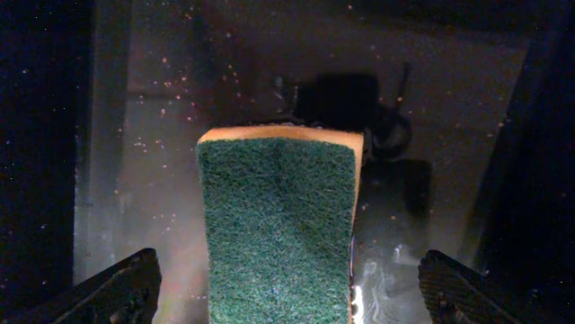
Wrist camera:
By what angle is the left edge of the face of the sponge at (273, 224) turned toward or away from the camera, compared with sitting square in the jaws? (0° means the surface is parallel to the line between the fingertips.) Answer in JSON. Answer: {"direction": "away", "degrees": 6}
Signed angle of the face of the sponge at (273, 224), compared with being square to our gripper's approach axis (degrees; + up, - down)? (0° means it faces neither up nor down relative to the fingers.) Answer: 15
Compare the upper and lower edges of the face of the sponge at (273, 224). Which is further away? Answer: the lower edge
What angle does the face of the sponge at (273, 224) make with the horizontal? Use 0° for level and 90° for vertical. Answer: 2°
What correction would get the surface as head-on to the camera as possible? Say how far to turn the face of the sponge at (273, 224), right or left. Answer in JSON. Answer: {"turn": "right", "degrees": 9}
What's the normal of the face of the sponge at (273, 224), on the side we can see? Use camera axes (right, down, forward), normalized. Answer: [-0.11, 0.19, -0.98]
